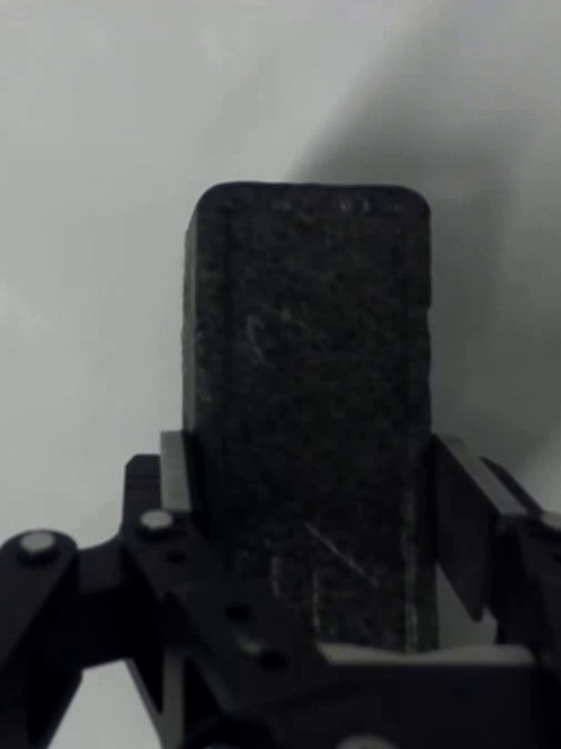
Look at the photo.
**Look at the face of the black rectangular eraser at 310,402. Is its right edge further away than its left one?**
yes

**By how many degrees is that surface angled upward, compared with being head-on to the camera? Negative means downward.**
5

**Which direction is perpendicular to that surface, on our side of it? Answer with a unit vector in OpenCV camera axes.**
(0.12, -0.12, -0.99)

